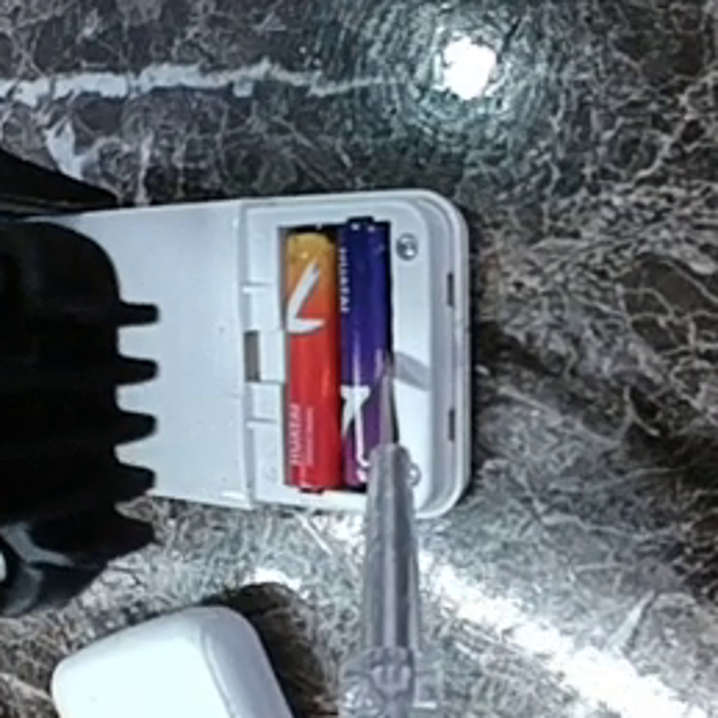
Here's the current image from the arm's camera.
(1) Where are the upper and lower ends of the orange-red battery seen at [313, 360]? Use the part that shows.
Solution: [311, 231] and [315, 489]
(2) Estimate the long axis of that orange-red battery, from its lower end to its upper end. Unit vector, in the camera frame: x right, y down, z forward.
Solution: [-0.01, -0.99, -0.10]
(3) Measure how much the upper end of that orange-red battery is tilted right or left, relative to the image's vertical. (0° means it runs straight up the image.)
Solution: 1 degree left
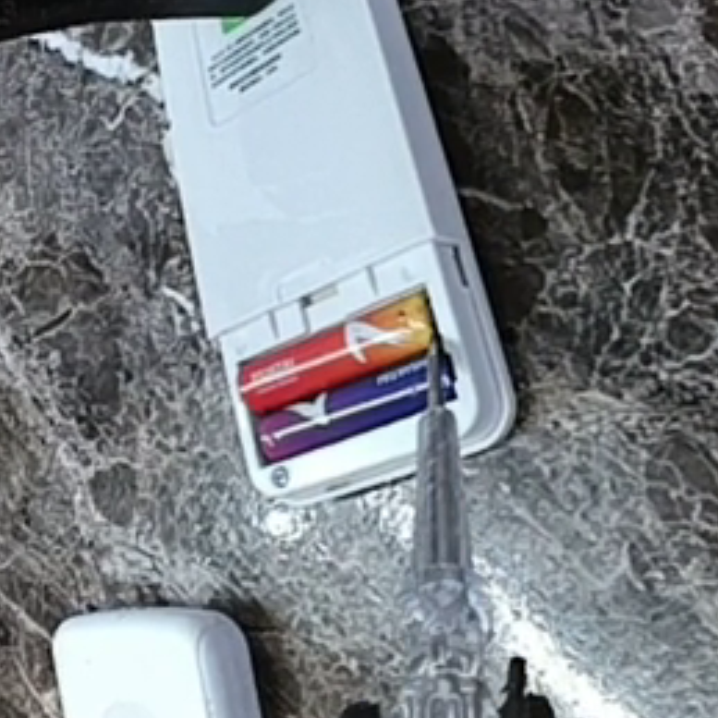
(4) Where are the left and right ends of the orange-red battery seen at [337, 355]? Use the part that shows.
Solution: [240, 393] and [434, 315]
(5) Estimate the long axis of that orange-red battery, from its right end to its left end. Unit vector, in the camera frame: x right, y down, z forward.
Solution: [-0.81, 0.32, 0.48]
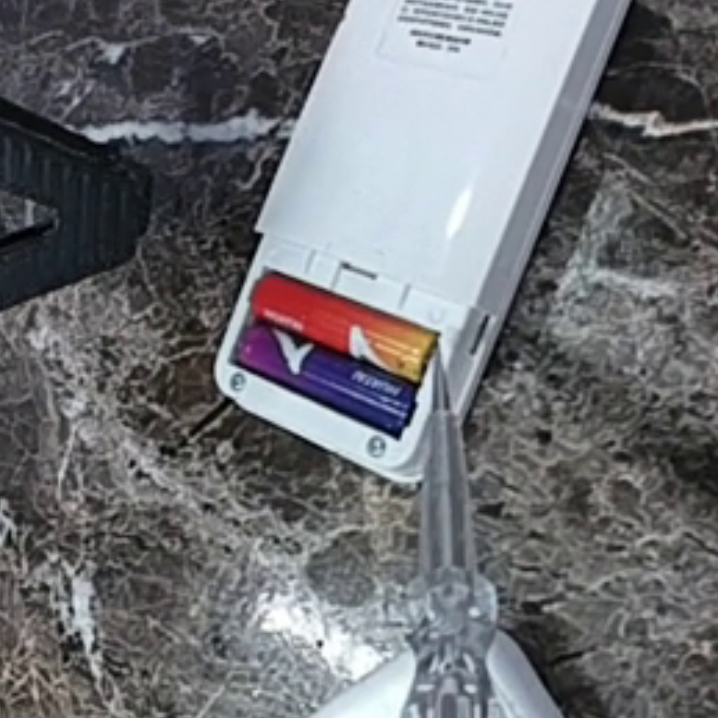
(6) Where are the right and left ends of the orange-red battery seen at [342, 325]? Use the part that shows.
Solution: [430, 359] and [254, 292]
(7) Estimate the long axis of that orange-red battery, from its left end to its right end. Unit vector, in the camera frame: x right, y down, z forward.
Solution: [0.79, 0.31, -0.52]
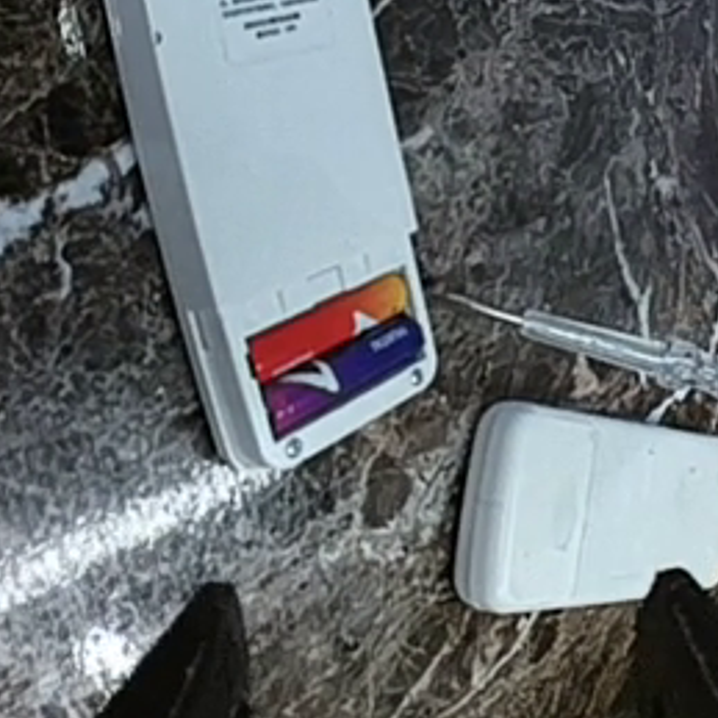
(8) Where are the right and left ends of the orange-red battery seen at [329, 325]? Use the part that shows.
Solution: [408, 286] and [250, 364]
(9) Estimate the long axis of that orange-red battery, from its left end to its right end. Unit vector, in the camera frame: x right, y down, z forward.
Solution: [0.68, -0.38, 0.62]
